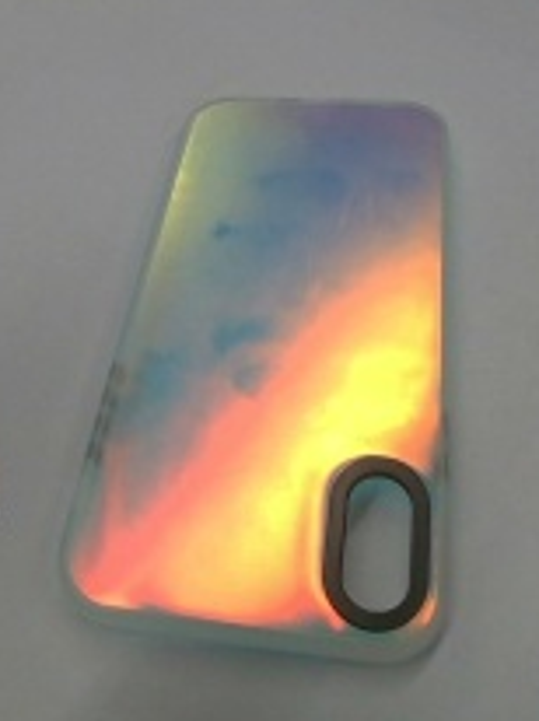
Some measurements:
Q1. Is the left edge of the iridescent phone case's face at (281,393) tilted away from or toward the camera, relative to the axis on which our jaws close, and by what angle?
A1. 6° away

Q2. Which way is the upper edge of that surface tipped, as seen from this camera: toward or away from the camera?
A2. away

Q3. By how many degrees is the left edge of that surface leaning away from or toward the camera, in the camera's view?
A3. 5° away

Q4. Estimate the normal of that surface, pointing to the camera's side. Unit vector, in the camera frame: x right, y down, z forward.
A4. [-0.09, -0.53, -0.84]

